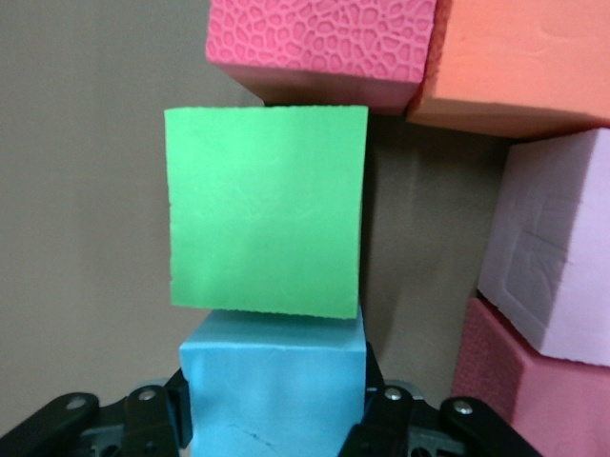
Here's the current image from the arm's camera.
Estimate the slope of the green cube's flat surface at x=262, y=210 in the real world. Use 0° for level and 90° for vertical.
1°
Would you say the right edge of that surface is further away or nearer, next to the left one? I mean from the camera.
nearer
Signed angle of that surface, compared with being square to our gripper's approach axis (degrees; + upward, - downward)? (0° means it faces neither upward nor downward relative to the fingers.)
-3
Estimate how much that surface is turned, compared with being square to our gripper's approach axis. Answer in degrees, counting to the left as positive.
8
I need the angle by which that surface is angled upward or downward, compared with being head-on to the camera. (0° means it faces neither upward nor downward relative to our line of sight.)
5° downward
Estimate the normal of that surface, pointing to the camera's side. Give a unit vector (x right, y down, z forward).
[-0.15, 0.13, -0.98]
